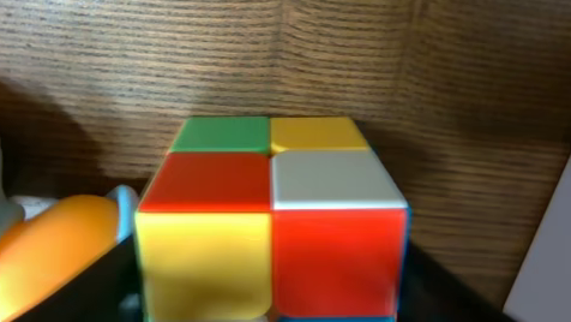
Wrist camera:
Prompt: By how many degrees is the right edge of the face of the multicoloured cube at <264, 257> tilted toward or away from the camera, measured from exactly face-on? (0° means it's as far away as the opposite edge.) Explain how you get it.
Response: Normal (right, down, forward): [0.05, 0.41, -0.91]
Result: 0°

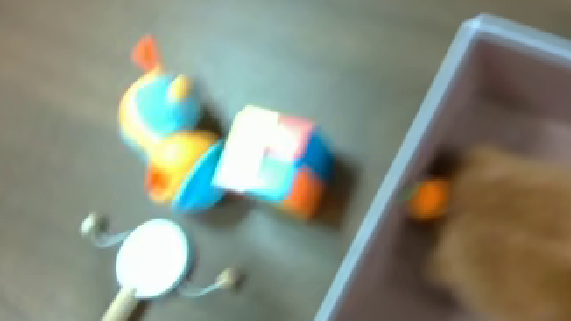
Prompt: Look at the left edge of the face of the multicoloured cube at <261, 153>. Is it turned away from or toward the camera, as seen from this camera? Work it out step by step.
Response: Normal (right, down, forward): [-0.33, -0.26, -0.91]
Result: away from the camera

